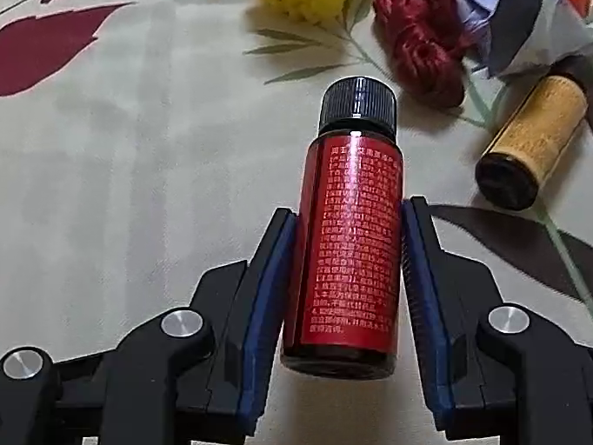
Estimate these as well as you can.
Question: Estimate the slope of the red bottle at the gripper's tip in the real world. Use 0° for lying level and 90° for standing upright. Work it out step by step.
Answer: Ends: lower column 337, row 377; upper column 357, row 77
Axis, upper to lower (right, down, forward): [-0.11, 0.88, -0.47]
Up: [-0.02, -0.49, -0.87]
Result: 1°

